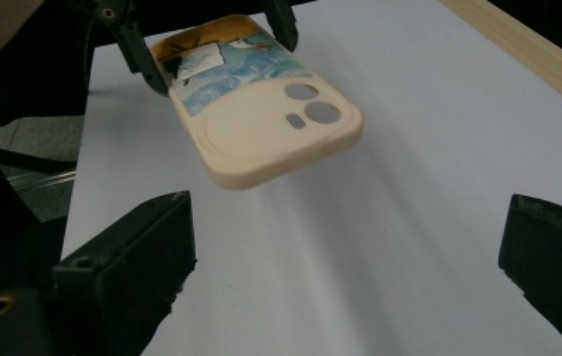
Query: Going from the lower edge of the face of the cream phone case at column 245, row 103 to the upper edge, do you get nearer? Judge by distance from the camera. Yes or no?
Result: No.
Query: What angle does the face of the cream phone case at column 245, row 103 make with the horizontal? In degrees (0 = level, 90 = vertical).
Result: 3°.
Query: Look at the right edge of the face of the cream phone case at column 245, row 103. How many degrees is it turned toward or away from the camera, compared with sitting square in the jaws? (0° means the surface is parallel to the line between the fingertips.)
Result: 4° toward.
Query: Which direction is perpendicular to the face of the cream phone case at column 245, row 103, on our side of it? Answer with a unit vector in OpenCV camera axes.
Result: [-0.13, -0.63, -0.76]
